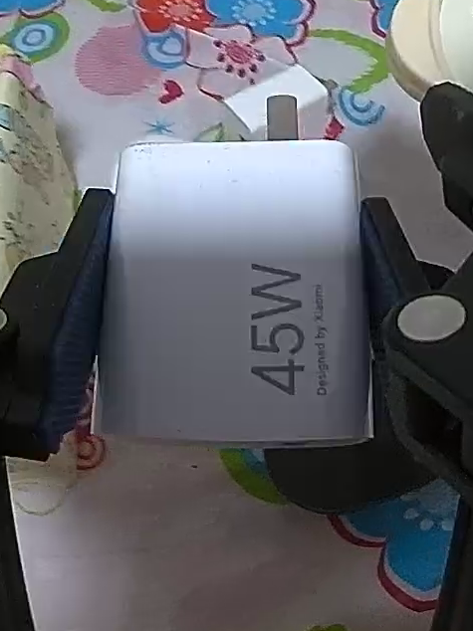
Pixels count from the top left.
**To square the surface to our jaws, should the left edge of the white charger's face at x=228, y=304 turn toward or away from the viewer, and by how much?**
turn it toward the viewer by 7 deg

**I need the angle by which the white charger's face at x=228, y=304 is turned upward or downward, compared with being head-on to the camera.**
up by 12 deg

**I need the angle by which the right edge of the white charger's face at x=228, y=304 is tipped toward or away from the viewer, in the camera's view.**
toward by 6 deg

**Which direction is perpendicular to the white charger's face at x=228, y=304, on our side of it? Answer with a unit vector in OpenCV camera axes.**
(-0.09, -0.19, -0.98)

